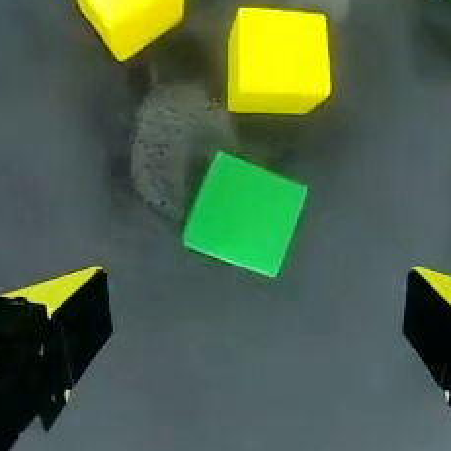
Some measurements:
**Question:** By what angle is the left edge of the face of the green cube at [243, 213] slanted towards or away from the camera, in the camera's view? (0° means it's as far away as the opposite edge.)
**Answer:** 7 degrees towards the camera

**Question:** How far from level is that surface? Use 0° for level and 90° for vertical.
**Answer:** 2 degrees

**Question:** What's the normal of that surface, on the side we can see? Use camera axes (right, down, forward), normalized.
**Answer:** [0.08, 0.00, -1.00]

